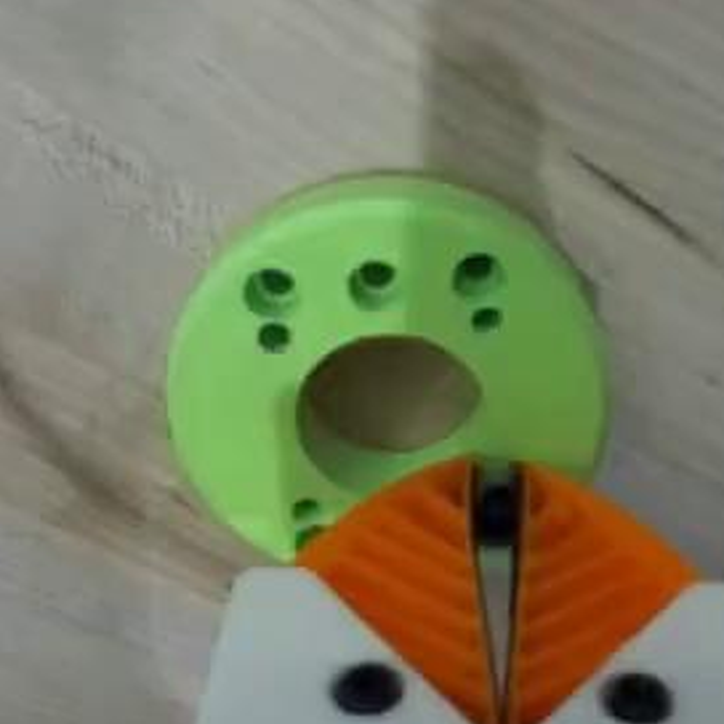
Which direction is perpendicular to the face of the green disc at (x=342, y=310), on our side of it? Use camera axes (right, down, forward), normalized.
[-0.07, 0.43, -0.90]
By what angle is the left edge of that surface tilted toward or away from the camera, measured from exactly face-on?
5° away from the camera
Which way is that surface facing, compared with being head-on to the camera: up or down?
down
